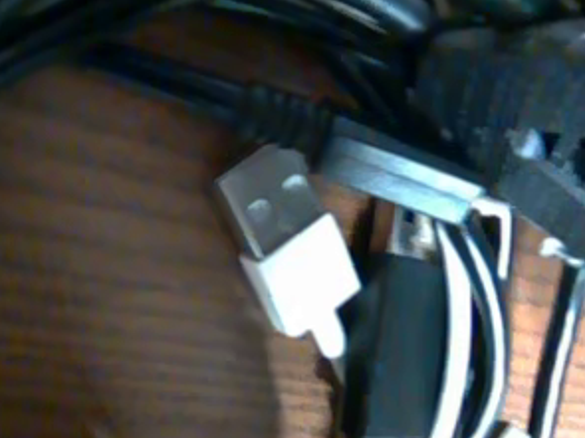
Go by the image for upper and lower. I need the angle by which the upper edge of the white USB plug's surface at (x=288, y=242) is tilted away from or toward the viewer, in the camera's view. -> 9° toward the viewer
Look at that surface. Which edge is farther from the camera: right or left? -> The right edge
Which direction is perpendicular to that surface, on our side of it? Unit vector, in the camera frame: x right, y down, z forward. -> (0.52, 0.10, -0.85)
